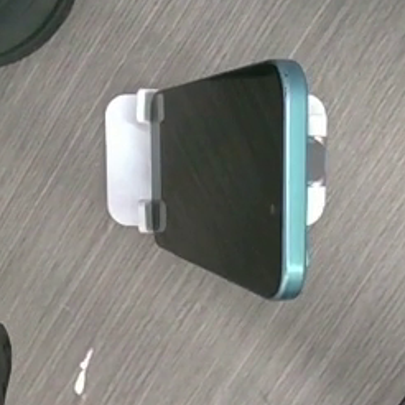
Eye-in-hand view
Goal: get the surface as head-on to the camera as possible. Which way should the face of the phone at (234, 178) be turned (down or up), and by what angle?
Turn it up by 2°.
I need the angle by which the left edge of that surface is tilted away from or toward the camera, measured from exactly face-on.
Away from the camera by 70°.
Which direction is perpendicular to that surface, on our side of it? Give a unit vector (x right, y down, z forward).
(-0.96, 0.03, -0.29)
